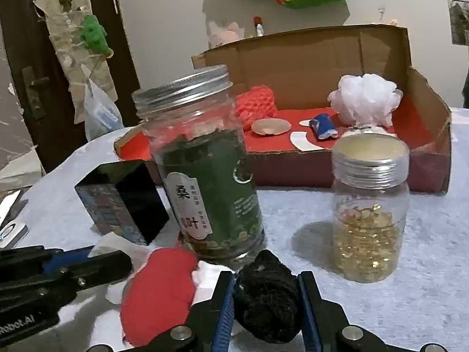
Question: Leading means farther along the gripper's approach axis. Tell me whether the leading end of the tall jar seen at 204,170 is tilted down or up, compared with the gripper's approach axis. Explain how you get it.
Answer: Ends: lower 238,262; upper 174,77
Axis, upper to lower (right, down, forward): x=0.27, y=0.88, z=0.39
Fingers: x=0.10, y=-0.14, z=0.99
Result: Down

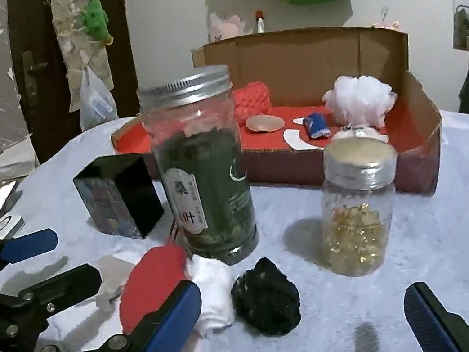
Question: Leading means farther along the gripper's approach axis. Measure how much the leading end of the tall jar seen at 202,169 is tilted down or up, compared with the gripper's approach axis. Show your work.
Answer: Ends: lower 231,265; upper 182,72
Axis, upper to lower (right, down, forward): x=0.19, y=0.88, z=0.43
Fingers: x=0.23, y=-0.14, z=0.96
Result: 71° down

